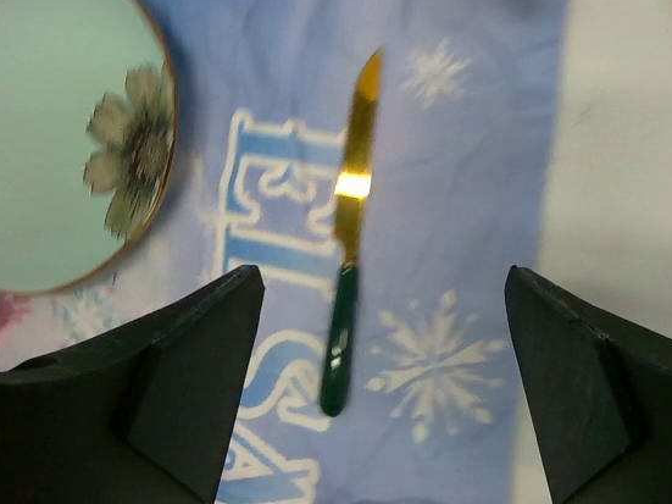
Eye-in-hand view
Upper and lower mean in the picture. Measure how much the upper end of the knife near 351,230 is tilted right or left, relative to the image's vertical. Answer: 5° right
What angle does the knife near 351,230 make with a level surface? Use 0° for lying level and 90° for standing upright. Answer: 0°
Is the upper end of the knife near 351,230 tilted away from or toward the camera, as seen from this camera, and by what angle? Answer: 2° toward the camera
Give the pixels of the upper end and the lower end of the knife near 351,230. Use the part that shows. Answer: 367,49 and 334,416
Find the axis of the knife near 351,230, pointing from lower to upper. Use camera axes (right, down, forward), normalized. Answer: (0.09, -0.99, -0.07)
